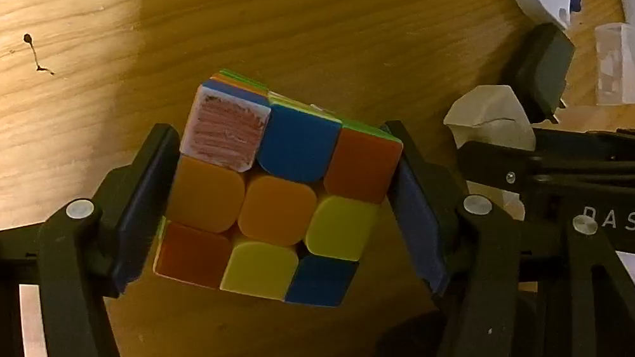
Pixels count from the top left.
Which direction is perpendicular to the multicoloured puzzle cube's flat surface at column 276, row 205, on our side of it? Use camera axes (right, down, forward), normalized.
x=0.22, y=0.33, z=-0.92

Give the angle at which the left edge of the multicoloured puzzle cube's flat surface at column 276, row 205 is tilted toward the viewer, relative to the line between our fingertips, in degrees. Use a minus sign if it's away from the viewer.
6

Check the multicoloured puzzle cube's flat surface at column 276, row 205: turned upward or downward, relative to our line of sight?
down

